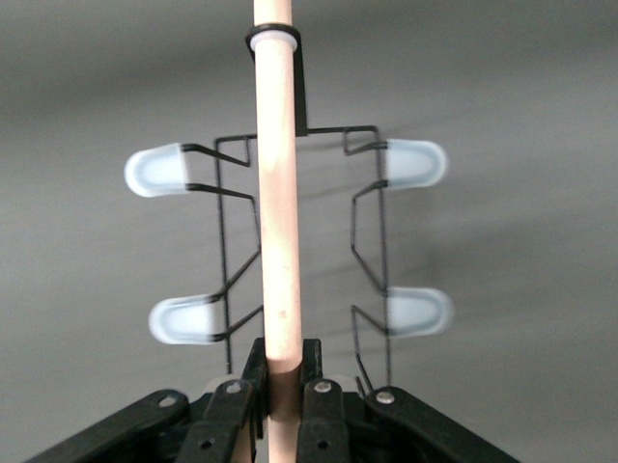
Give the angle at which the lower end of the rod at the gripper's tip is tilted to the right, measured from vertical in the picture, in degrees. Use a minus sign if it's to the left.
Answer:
2
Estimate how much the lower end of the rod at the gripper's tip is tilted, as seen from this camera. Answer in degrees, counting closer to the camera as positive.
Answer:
-6
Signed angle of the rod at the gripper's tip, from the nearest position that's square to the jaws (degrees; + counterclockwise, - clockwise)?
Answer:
1
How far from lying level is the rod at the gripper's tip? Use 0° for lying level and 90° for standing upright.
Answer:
8 degrees
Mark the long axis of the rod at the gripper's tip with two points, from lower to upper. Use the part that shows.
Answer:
x=289, y=462 and x=272, y=35
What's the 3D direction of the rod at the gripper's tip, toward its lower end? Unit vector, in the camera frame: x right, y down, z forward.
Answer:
(0.04, 1.00, 0.04)
